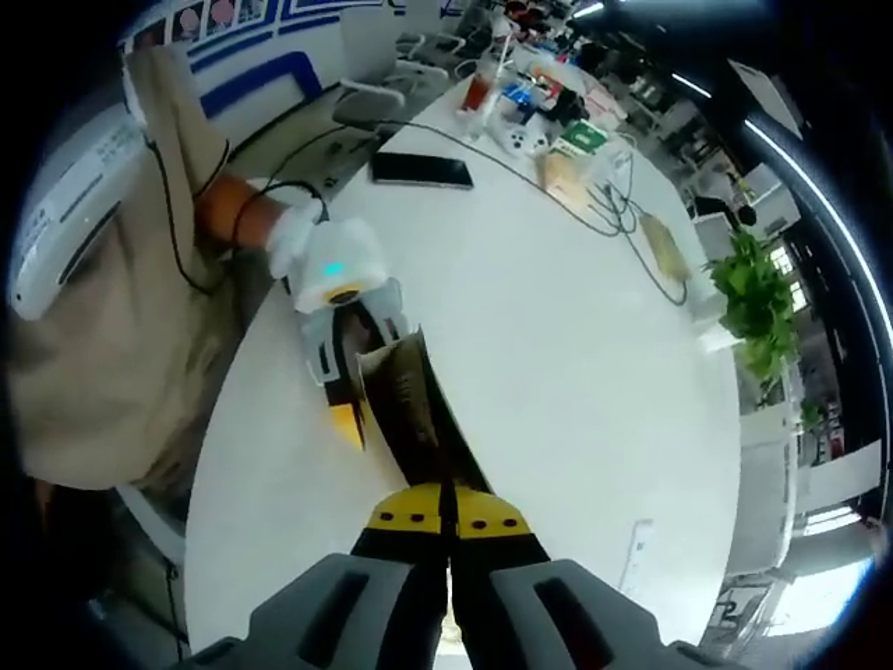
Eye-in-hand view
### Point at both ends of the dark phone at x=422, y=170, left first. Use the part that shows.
x=368, y=166 and x=475, y=177

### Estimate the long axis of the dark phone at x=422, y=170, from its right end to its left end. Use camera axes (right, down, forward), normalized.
(-0.93, 0.07, -0.36)

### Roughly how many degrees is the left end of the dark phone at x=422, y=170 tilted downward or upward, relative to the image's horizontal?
6° up

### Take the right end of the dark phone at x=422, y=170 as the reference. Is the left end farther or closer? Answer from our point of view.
closer

